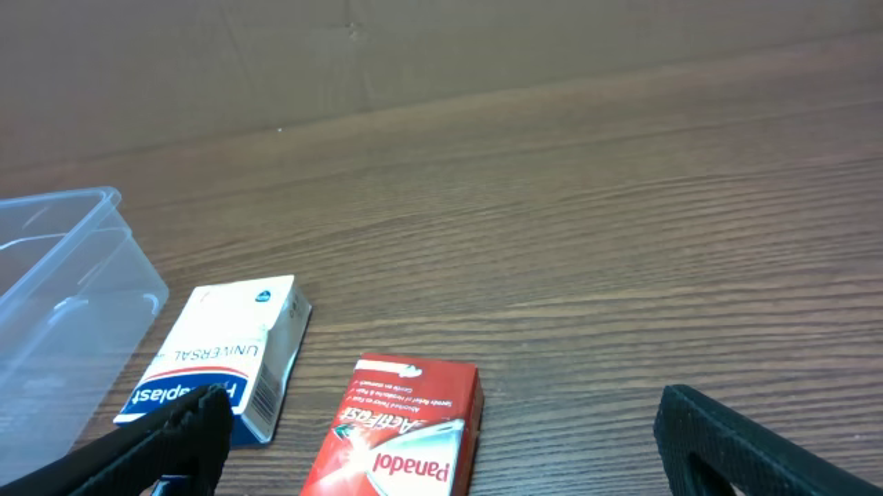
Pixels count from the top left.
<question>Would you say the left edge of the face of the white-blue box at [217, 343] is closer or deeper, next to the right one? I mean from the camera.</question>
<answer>deeper</answer>
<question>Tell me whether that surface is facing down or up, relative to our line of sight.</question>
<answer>up</answer>
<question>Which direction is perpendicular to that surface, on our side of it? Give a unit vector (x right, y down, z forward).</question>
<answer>x=-0.17, y=-0.76, z=-0.63</answer>
